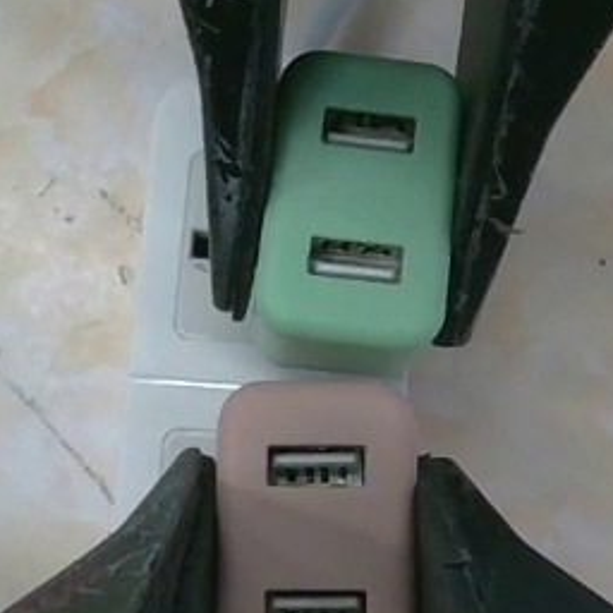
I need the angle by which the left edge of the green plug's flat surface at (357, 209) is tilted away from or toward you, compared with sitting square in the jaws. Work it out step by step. Normal (right, down, forward): (0.03, -0.13, -0.99)
Line between the fingertips: (1.00, 0.01, -0.04)
Result: 4 degrees toward
